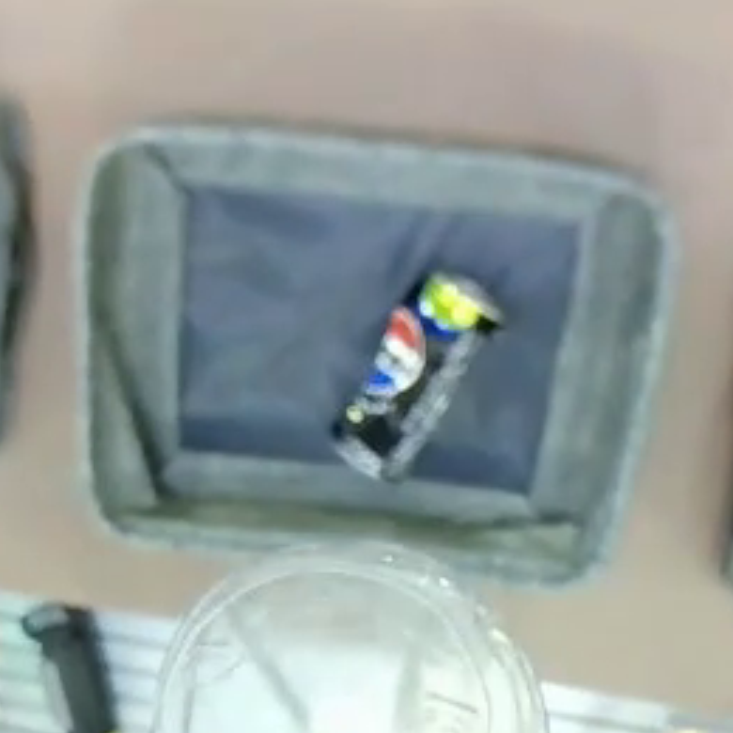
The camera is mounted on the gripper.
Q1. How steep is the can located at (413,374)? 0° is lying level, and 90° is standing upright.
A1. 2 degrees.

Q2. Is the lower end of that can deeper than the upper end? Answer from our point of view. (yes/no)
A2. Yes.

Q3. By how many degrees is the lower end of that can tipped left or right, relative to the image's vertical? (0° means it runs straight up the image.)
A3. Left by 30 degrees.

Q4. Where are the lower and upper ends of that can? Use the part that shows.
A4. (358,469) and (467,279)

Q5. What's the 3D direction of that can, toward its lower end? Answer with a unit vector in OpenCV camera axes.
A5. [-0.46, 0.84, 0.27]

